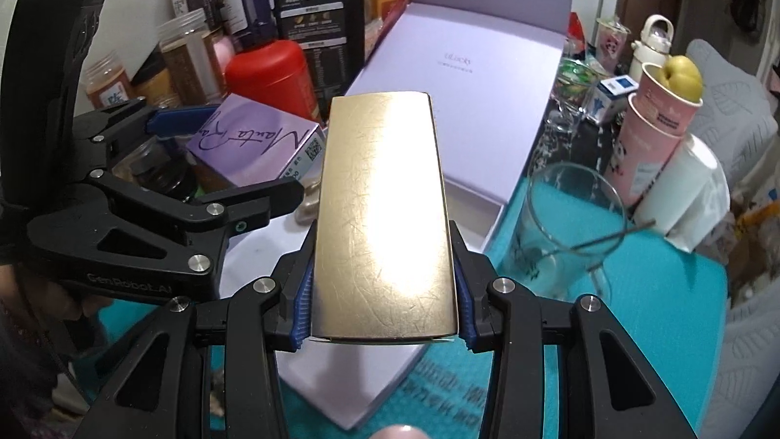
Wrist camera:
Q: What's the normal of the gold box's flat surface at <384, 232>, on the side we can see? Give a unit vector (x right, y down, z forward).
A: [-0.06, -0.35, -0.94]
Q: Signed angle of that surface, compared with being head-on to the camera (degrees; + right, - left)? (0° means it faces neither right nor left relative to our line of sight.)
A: -4
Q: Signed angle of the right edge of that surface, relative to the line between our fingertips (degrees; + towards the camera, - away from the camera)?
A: 4
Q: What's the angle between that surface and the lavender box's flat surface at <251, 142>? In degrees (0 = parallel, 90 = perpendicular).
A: 8°
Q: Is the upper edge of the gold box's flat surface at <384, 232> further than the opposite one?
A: yes
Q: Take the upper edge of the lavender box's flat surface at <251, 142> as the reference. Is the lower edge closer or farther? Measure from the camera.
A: closer
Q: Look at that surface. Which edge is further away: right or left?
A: left
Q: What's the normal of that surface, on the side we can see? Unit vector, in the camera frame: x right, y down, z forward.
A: [-0.19, -0.39, -0.90]
